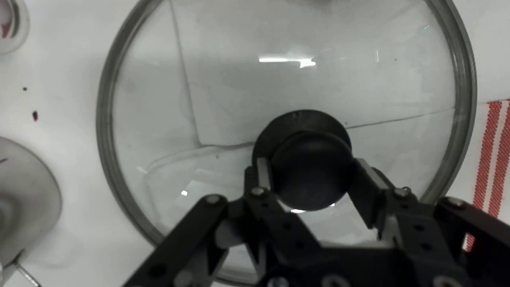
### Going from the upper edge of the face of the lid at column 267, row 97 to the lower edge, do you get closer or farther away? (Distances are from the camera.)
Farther away.

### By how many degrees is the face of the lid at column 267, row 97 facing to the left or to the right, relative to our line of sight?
To the right by 6 degrees.

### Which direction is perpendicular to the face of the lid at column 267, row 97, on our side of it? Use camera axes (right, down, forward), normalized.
x=0.06, y=0.30, z=-0.95

